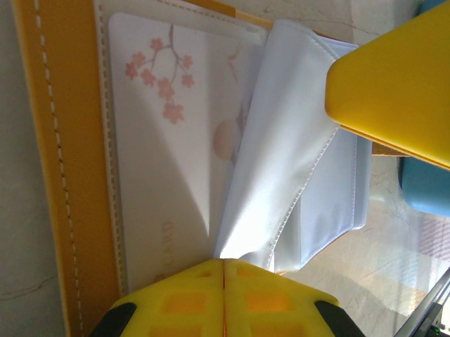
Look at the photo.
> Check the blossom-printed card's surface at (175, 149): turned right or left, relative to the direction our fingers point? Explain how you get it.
Normal (right, down, forward): x=0.66, y=0.10, z=-0.75
Fingers: x=-0.02, y=-0.44, z=0.90
Result: Right.
